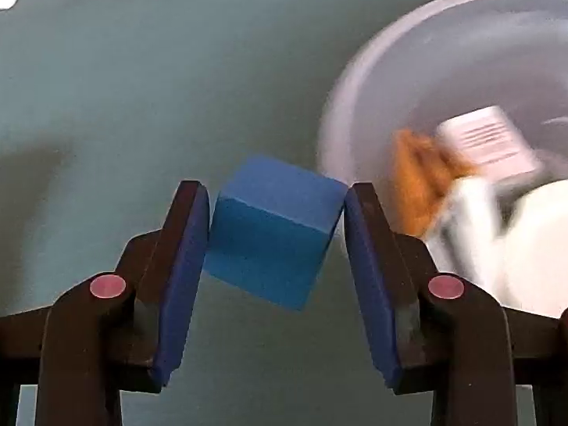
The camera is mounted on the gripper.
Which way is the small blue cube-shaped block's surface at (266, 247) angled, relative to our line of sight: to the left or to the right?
to the left
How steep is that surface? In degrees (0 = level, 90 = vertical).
58°
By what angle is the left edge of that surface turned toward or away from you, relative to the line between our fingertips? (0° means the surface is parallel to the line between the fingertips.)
19° away from me
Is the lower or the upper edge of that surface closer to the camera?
the upper edge
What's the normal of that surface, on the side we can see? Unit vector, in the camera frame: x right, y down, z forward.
[-0.30, 0.39, -0.87]
